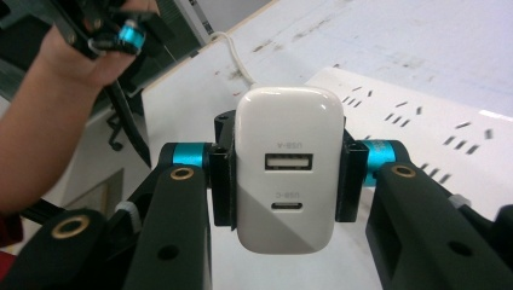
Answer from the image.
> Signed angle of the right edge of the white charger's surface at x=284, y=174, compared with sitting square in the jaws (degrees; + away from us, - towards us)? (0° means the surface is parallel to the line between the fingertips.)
-3
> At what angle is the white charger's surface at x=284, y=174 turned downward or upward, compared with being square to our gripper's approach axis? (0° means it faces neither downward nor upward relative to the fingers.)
6° upward
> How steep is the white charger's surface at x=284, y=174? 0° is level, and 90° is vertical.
58°
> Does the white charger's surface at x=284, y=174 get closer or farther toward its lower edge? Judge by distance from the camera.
Farther
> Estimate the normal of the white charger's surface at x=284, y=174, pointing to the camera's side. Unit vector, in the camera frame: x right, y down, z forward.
[-0.04, 0.20, -0.98]
